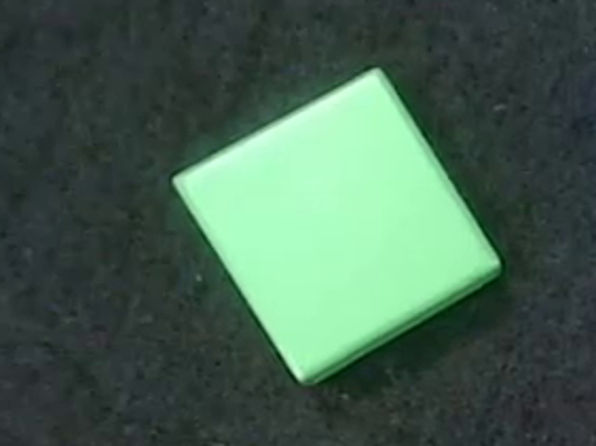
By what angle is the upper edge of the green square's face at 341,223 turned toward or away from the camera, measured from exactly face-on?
Away by 15 degrees
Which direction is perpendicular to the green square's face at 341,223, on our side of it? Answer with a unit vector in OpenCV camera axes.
(-0.16, -0.26, -0.95)
